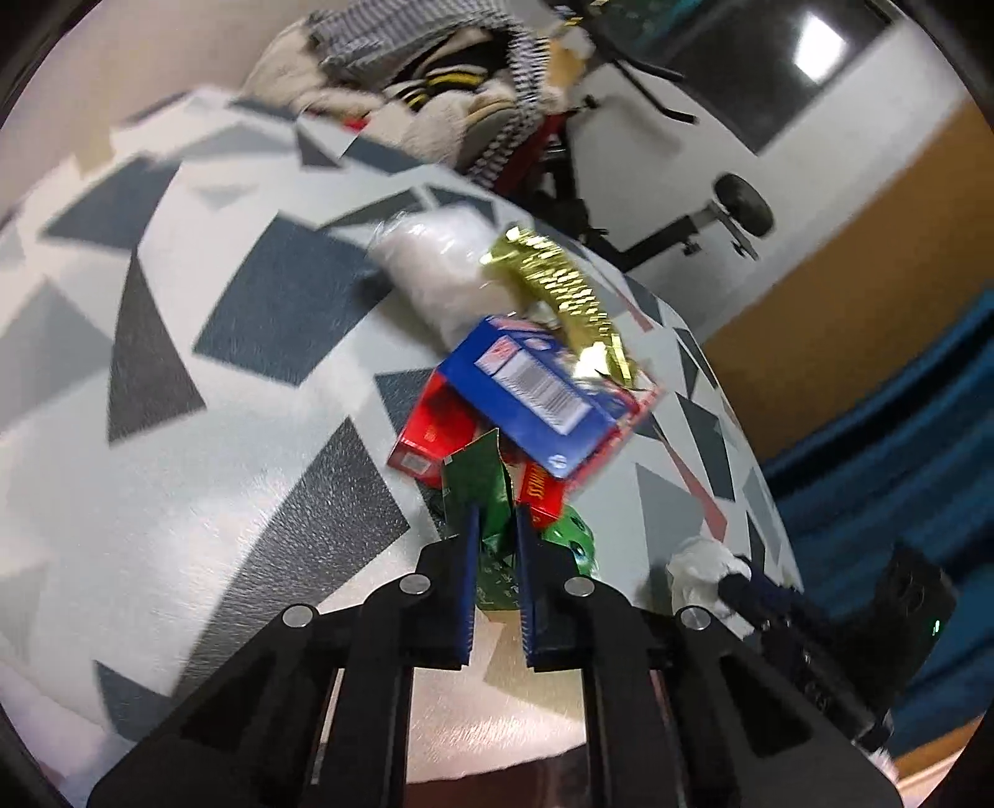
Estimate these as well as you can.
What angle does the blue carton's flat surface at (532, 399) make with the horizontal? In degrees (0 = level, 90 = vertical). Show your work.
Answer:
Normal (right, down, forward): [-0.05, -0.34, -0.94]
Up: [0.53, -0.53, -0.66]
Result: 39 degrees
